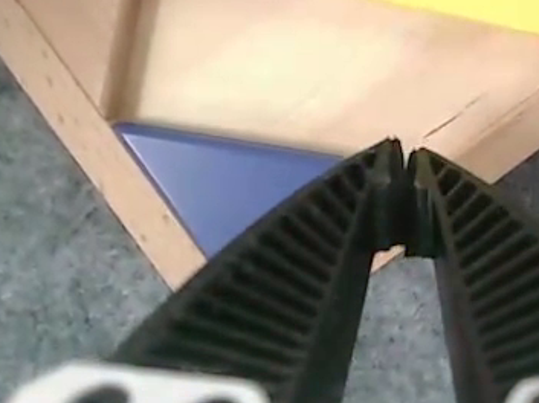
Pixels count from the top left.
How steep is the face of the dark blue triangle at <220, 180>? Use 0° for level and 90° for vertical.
2°
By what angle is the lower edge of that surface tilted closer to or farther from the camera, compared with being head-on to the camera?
farther from the camera by 5°
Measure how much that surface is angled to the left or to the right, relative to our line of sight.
to the left by 10°
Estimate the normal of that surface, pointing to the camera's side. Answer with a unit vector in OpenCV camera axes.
x=-0.12, y=0.11, z=-0.99
